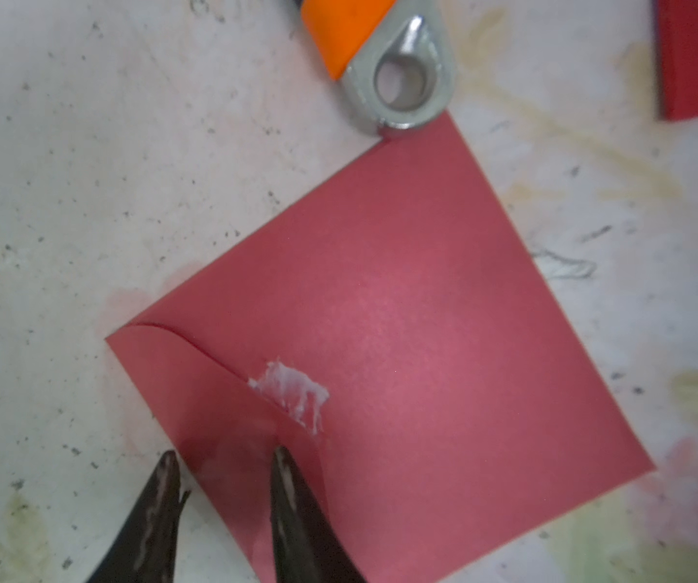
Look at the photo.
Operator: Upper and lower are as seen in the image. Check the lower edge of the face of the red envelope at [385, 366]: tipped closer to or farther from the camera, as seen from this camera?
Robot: Farther.
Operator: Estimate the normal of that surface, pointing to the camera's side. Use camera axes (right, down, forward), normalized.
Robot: (0.28, 0.12, -0.95)
